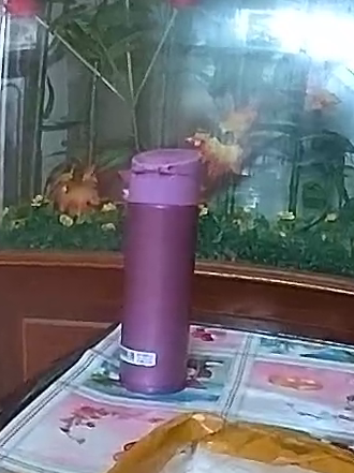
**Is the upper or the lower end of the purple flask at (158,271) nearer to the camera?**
upper

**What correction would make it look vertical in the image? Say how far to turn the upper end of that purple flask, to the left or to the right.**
turn it 2° left

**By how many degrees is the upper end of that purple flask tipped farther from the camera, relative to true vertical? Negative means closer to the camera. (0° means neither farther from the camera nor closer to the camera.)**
0

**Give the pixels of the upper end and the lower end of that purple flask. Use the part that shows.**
(163,146) and (155,396)

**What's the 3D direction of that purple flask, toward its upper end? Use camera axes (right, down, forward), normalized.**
[0.04, -0.99, -0.10]

